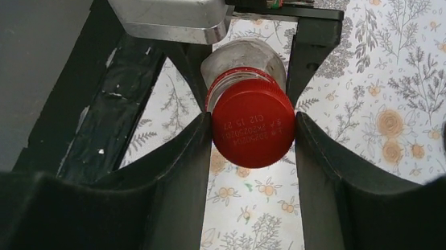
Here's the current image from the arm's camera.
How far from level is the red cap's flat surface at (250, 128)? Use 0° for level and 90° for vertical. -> 29°
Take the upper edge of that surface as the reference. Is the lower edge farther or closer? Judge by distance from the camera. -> Farther
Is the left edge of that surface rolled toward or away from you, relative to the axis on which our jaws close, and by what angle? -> 3° away from me
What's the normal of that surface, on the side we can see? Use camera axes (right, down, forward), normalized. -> [-0.16, 0.39, -0.91]
